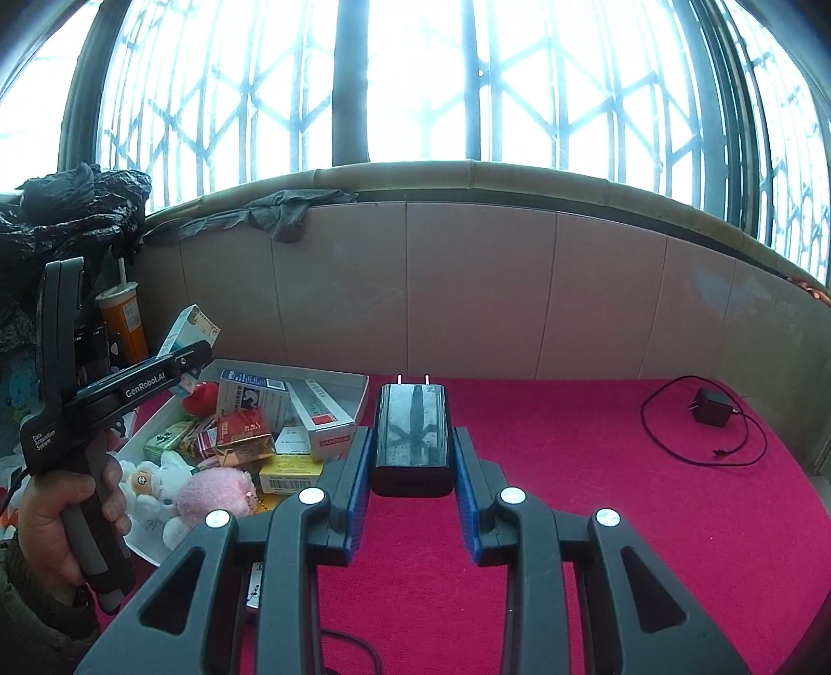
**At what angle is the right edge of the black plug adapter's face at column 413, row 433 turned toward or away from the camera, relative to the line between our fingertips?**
toward the camera by 1 degree

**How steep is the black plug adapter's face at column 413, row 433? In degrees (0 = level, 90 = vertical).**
9 degrees

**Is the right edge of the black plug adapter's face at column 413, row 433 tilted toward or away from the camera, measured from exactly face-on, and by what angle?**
toward the camera by 1 degree

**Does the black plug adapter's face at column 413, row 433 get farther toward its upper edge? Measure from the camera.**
yes

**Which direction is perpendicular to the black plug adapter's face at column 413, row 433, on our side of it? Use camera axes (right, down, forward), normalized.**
(-0.01, -0.84, -0.55)

